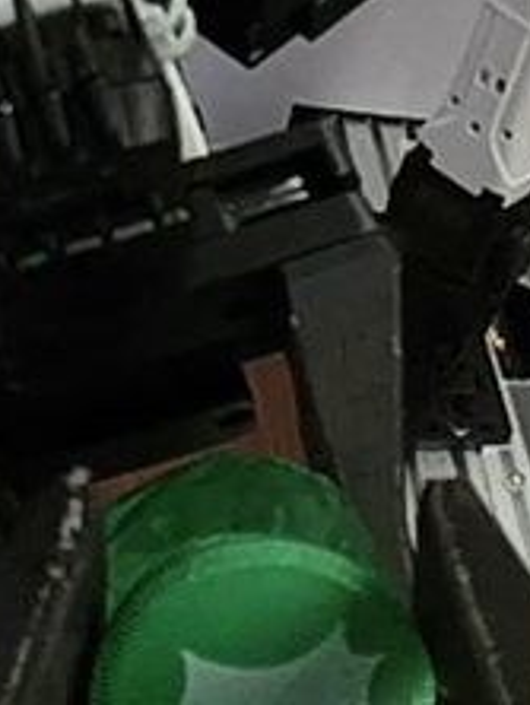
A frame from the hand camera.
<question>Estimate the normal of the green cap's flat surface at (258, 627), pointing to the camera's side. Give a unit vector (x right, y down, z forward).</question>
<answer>[0.12, -0.03, -0.99]</answer>
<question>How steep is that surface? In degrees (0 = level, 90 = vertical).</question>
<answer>38 degrees</answer>
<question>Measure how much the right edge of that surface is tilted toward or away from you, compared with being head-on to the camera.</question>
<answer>away from me by 7 degrees</answer>
